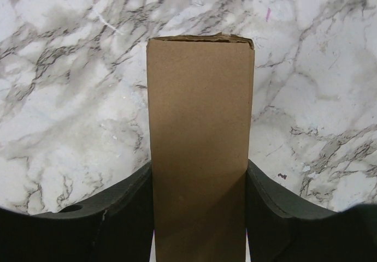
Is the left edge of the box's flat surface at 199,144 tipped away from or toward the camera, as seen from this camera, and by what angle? 1 deg away
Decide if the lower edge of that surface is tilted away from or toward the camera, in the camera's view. Away
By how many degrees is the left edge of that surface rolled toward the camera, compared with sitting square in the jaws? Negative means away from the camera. 1
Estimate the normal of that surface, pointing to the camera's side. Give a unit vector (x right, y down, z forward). x=-0.06, y=0.18, z=-0.98
